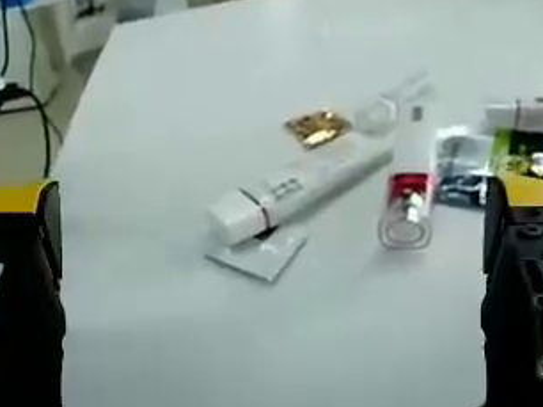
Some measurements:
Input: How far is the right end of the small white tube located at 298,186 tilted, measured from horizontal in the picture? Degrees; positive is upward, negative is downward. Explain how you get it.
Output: Ends: right 382,138; left 211,229
Result: 28
